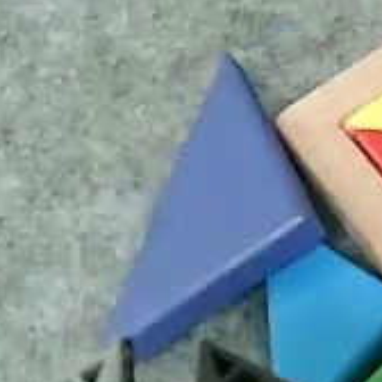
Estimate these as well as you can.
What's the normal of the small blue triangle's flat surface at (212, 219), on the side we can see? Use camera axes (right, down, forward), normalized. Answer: [-0.36, -0.50, -0.79]
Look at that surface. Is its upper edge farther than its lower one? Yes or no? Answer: yes
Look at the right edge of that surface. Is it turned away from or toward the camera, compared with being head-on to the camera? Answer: toward
